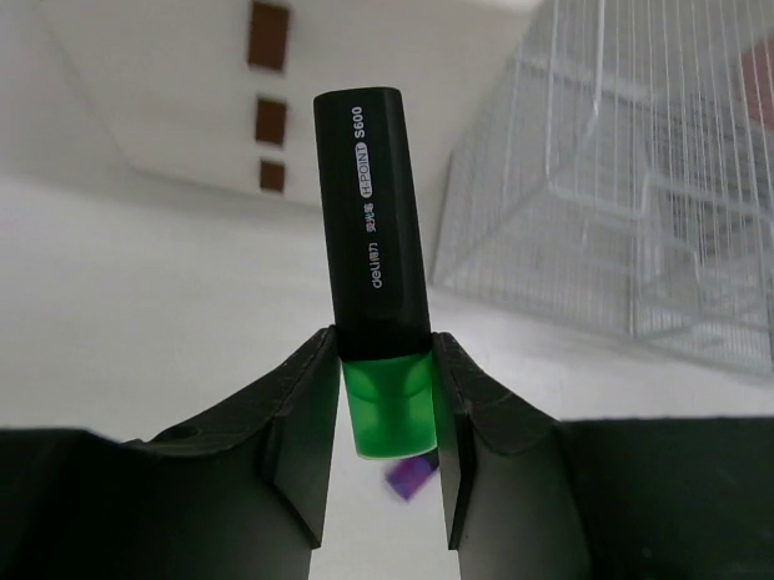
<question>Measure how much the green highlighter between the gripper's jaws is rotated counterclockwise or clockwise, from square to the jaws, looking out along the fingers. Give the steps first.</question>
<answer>Ends: upper <352, 89>; lower <401, 458>
Axis, lower to upper (right, down, forward): (-0.13, -0.98, -0.13)
Fingers: (0.02, -0.78, 0.63)
Result: Counterclockwise by 9 degrees.</answer>
